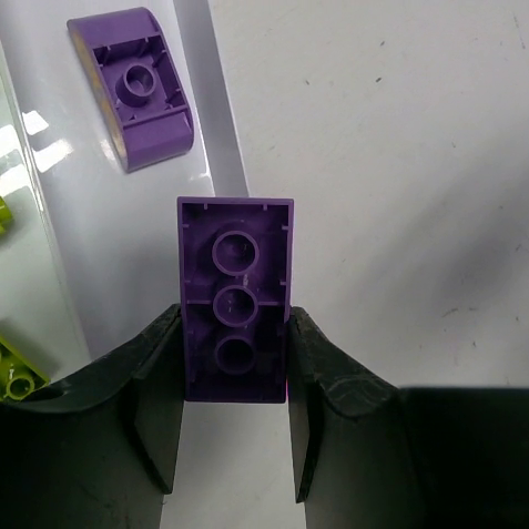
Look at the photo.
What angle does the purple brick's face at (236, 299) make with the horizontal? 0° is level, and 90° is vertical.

26 deg

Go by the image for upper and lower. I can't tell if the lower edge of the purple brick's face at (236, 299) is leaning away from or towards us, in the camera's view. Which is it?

away

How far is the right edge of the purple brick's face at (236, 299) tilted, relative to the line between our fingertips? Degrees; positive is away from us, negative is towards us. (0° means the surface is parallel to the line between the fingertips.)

3

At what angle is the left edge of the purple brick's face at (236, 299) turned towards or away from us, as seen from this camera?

0 deg

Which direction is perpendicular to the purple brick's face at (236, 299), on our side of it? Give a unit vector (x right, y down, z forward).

[0.06, 0.19, -0.98]

